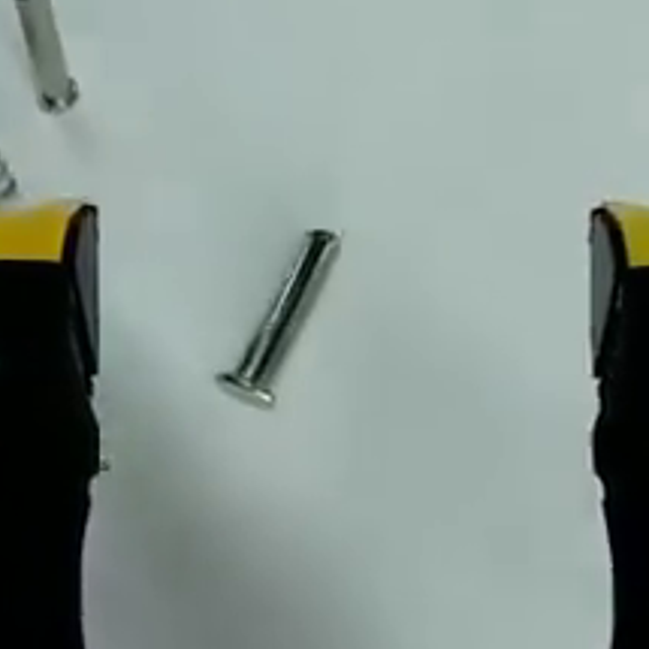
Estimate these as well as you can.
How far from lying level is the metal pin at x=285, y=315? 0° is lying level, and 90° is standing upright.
1 deg
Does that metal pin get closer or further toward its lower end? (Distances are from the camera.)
closer
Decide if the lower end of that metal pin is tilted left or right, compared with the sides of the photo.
left
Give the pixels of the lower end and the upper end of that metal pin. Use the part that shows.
x=243, y=398 and x=327, y=231
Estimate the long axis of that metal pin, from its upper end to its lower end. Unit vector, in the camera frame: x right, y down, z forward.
[-0.37, 0.85, -0.37]
